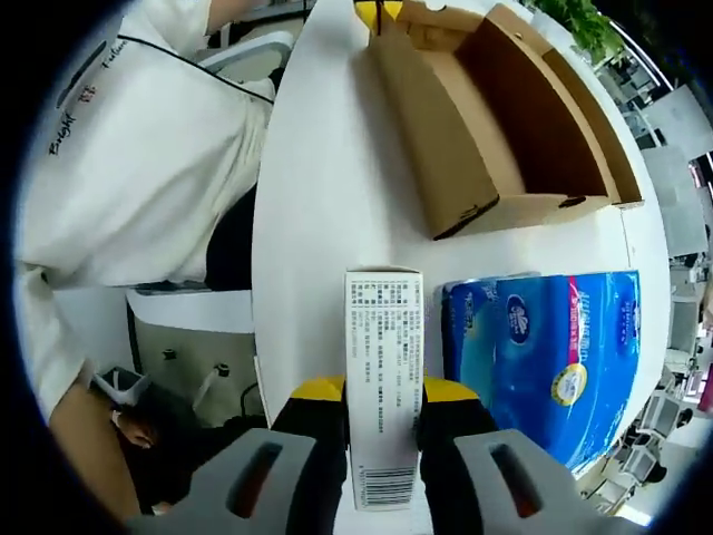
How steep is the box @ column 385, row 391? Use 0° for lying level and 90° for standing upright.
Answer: 1°
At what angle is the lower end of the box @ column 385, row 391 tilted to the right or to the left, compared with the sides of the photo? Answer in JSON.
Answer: {"direction": "left", "degrees": 1}
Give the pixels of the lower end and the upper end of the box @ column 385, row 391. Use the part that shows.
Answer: column 382, row 510 and column 386, row 268
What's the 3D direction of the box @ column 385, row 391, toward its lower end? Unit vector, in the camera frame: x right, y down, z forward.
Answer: x=-0.01, y=0.99, z=-0.14
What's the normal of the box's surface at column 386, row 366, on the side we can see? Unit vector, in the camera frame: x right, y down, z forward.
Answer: x=-0.01, y=-0.13, z=-0.99
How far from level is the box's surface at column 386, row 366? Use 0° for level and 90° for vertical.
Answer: 2°
